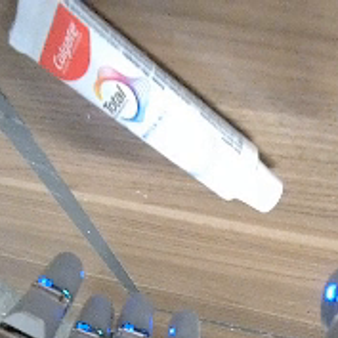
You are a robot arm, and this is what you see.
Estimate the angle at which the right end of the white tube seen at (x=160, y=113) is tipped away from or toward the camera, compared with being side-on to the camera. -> 10 degrees away
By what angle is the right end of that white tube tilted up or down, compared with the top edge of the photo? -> 36 degrees down
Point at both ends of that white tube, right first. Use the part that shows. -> (x=278, y=200) and (x=16, y=7)
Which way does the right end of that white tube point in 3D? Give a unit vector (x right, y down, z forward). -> [0.85, 0.49, 0.22]
